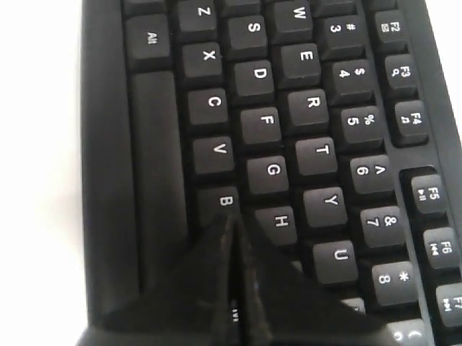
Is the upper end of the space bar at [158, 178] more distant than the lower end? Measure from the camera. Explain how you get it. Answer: Ends: upper [151, 71]; lower [165, 287]
Axis, lower to upper (right, down, forward): [-0.10, -0.98, 0.14]
Result: Yes.
